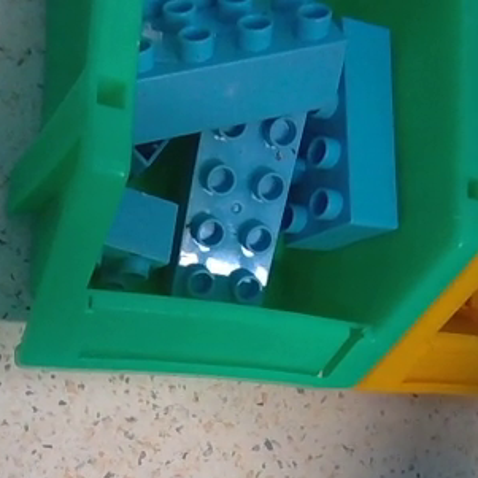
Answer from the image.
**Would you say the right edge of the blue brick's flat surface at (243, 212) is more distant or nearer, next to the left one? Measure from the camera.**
more distant

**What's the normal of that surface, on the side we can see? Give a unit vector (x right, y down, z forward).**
(0.31, 0.15, -0.94)

